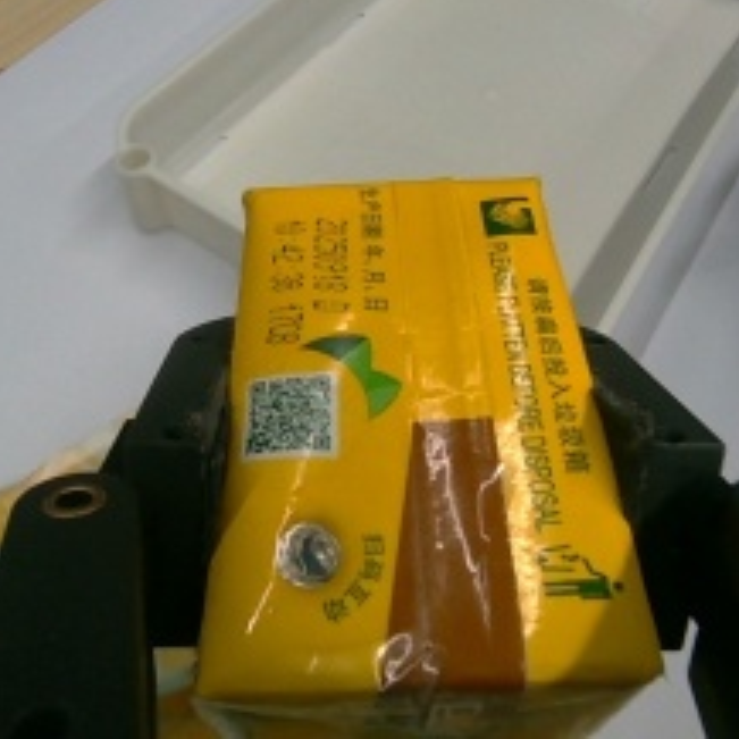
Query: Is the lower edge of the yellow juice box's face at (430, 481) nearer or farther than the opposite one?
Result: nearer
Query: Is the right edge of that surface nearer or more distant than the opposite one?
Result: more distant
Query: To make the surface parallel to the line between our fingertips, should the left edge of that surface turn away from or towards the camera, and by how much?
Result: turn it 1° away from the camera
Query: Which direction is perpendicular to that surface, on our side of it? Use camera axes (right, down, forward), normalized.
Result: x=0.08, y=-0.53, z=-0.85
